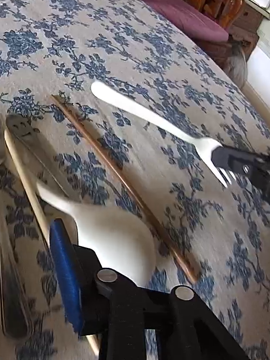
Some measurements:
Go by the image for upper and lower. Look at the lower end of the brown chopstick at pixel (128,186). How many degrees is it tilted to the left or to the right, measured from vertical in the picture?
37° right

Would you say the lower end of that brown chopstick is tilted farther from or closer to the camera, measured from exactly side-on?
closer

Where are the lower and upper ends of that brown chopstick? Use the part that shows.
(195,282) and (52,95)

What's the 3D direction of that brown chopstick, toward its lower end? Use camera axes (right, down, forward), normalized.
x=0.63, y=0.77, z=-0.14

